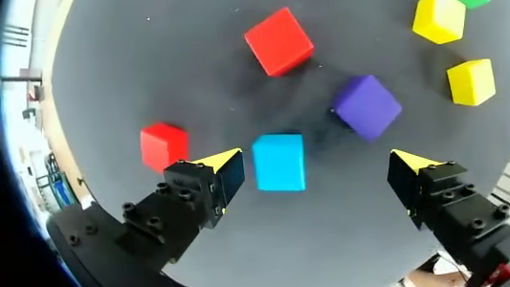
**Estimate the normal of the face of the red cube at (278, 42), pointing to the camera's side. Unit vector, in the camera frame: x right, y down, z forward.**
[-0.25, 0.29, -0.92]

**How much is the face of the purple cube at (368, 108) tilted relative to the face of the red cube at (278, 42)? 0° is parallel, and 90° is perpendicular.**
1°.

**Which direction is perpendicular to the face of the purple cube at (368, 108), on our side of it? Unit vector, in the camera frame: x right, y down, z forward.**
[-0.25, 0.30, -0.92]

